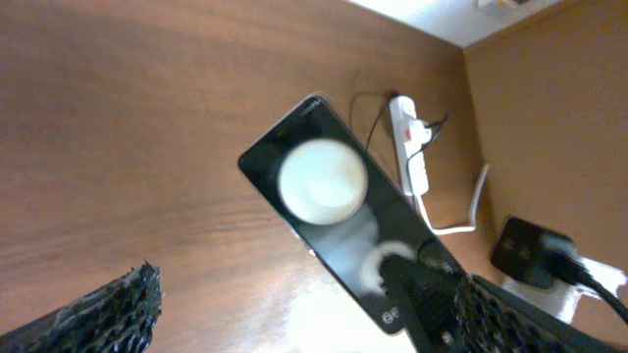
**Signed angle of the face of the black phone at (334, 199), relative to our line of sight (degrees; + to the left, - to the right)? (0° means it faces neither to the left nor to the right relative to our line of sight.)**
-6

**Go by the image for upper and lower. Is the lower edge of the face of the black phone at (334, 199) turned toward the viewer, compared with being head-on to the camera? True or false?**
false

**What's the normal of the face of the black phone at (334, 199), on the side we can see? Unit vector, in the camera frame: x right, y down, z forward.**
[0.03, 0.15, -0.99]

